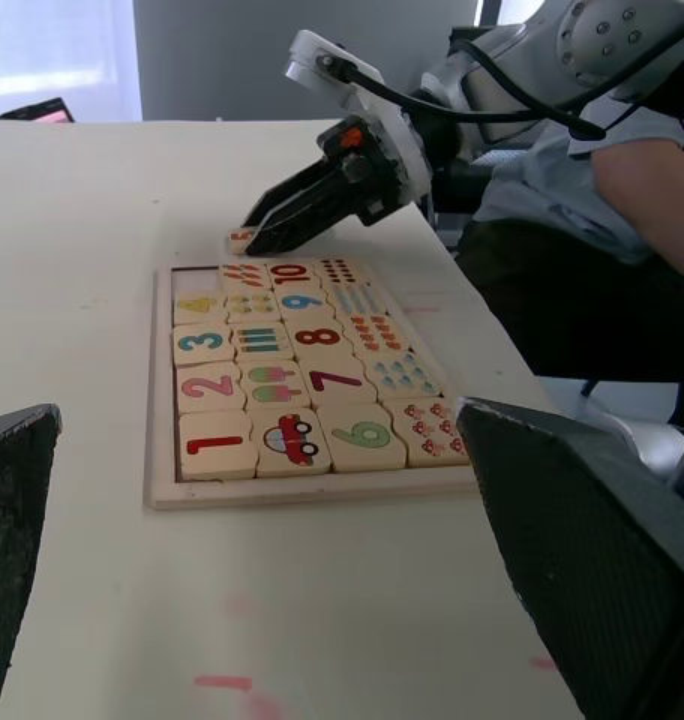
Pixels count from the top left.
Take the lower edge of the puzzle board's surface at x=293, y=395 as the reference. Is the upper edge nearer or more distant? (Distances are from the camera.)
more distant
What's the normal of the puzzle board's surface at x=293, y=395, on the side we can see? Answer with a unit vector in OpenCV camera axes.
(0.11, -0.84, -0.53)
